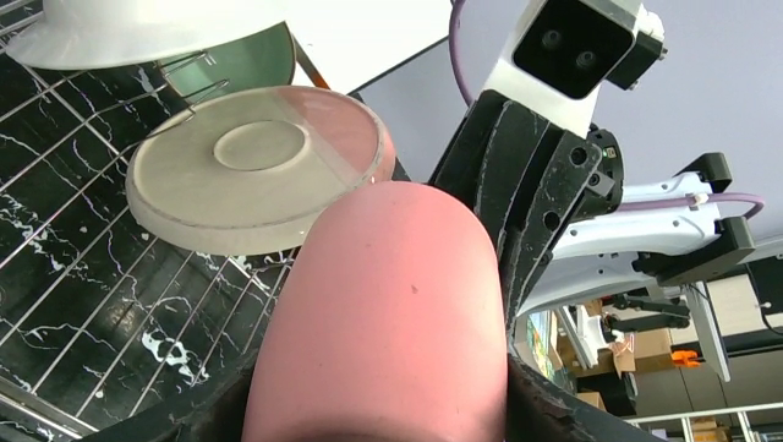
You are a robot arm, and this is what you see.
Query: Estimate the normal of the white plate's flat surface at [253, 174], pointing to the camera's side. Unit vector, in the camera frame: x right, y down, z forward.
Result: x=-0.08, y=-0.74, z=-0.67
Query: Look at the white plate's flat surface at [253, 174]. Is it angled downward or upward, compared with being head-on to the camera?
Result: up
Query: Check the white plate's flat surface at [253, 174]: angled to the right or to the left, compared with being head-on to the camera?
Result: left
